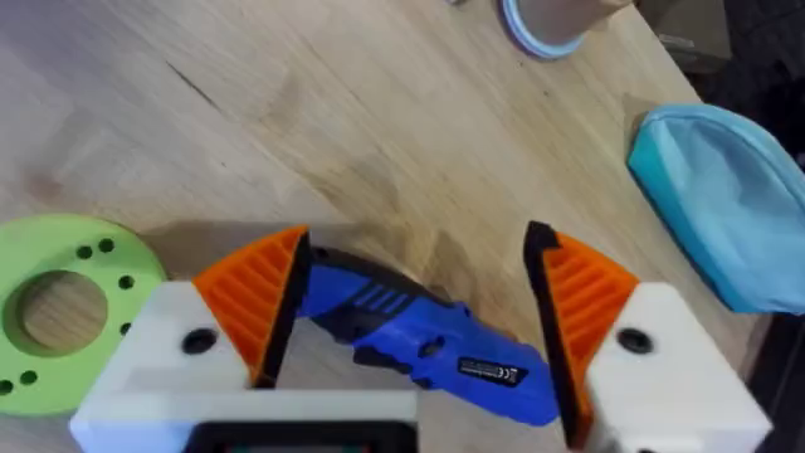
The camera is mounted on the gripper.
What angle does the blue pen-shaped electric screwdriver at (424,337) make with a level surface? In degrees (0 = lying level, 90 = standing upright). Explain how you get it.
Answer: Ends: left (298,275); right (560,405)
Axis, right to left (right, down, forward): (-0.85, -0.47, -0.22)
Up: (0.42, -0.04, -0.91)
Result: 8 degrees
